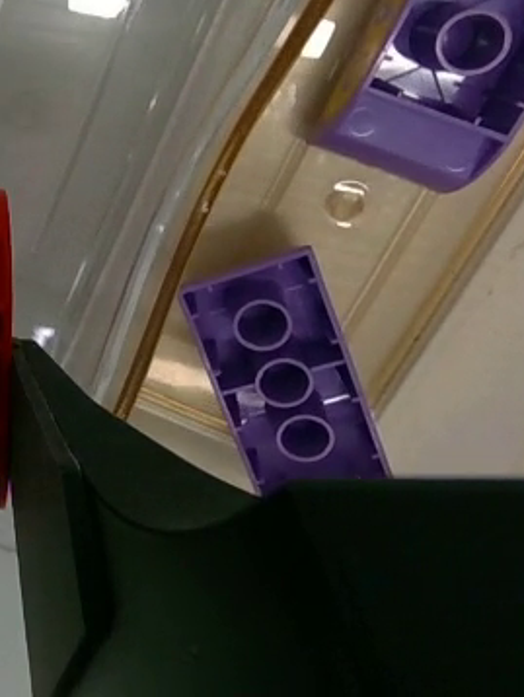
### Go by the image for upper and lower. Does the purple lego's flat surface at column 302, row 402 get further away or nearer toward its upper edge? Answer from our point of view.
Nearer.

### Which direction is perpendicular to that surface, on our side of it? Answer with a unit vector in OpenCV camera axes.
x=0.08, y=0.41, z=-0.91

